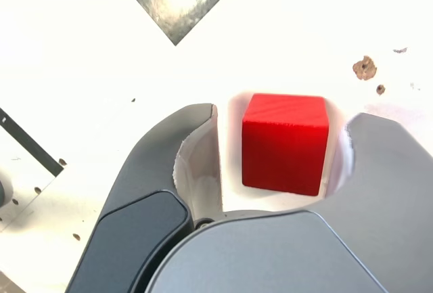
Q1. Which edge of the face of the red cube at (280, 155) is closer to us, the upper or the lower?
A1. Upper.

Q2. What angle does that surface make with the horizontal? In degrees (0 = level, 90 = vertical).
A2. 2 degrees.

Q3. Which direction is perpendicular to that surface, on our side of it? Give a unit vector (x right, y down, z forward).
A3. x=-0.29, y=0.46, z=-0.84

